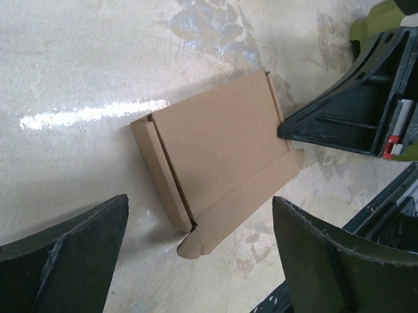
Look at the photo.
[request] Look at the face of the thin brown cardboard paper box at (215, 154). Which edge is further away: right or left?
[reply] the right edge
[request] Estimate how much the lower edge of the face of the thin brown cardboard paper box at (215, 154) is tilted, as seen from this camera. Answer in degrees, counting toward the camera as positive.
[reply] 4
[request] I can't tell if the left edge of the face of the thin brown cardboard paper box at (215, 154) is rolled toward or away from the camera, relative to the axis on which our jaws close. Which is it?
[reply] toward the camera
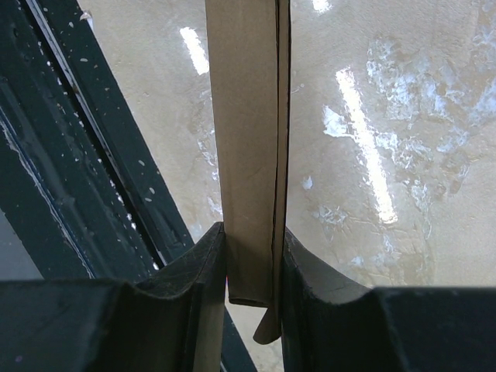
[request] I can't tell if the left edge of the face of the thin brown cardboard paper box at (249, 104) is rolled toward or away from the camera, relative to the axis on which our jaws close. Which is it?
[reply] away from the camera
